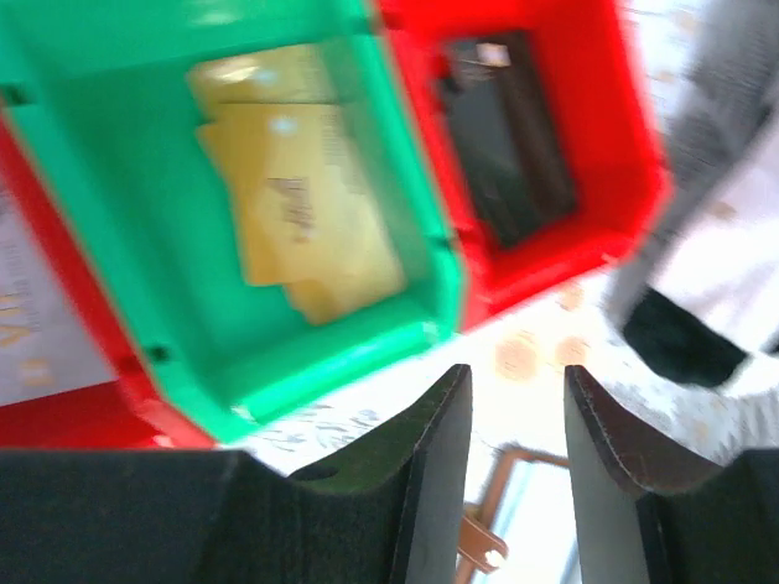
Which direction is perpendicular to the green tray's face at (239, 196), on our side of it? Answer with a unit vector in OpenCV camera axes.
(0.16, 0.11, -0.98)
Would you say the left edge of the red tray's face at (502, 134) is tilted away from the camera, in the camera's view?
No.
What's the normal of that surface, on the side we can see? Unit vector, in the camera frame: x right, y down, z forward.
(0.23, 0.09, -0.97)
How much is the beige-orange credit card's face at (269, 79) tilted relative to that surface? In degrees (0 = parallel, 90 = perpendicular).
2 deg.
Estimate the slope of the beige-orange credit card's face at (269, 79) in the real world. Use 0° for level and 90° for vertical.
1 deg.
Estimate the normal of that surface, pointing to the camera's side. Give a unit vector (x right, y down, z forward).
(0.19, 0.10, -0.98)
